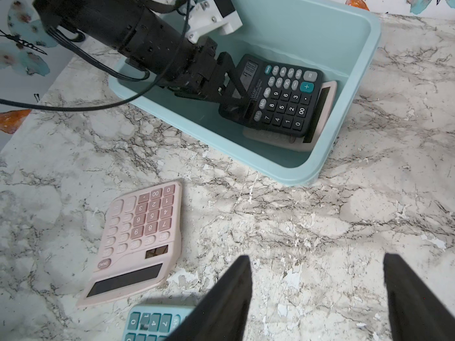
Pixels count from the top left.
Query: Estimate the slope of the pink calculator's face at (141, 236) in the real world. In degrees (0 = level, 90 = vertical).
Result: 8°
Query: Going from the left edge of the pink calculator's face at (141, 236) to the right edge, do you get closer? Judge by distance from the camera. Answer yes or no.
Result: yes
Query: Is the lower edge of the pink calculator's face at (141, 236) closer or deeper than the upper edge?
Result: closer
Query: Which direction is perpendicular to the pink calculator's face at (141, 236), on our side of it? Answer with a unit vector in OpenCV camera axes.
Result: x=-0.46, y=-0.40, z=-0.80
